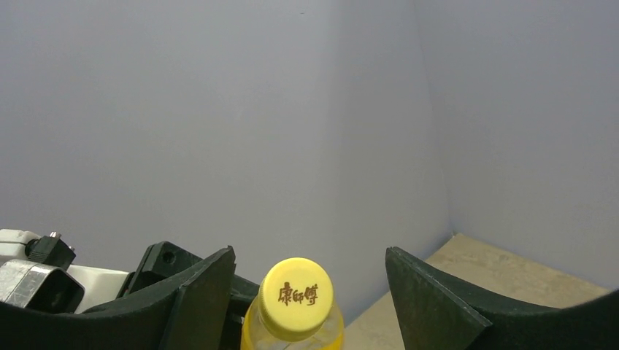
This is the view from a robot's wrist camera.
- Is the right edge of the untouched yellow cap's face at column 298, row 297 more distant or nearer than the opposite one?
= nearer
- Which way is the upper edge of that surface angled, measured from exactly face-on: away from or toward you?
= away
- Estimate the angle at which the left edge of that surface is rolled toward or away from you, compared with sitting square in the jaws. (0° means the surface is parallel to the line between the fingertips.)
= 10 degrees away
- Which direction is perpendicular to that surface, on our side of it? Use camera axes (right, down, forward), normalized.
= [-0.17, -0.54, -0.82]
